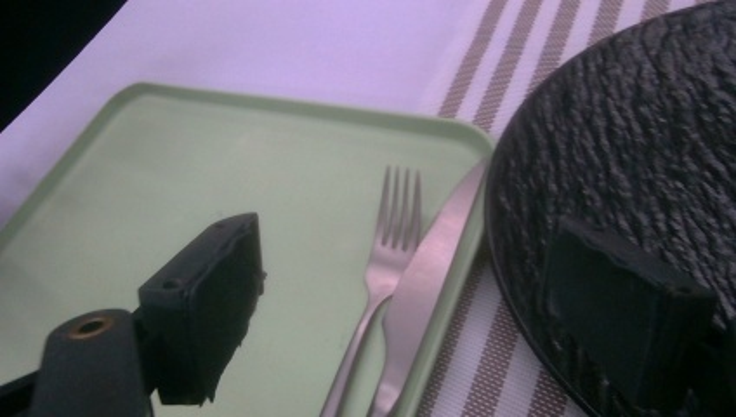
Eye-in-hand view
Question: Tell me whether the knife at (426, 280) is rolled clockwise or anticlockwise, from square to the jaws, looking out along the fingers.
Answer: clockwise

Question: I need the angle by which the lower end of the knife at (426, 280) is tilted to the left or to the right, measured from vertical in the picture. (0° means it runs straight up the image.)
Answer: left by 22 deg

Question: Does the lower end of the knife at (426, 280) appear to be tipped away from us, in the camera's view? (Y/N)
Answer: N

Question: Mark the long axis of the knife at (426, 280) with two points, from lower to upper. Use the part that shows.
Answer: (371, 415) and (476, 155)

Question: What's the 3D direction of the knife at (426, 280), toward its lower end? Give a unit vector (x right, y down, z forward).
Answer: (-0.41, 0.86, -0.29)

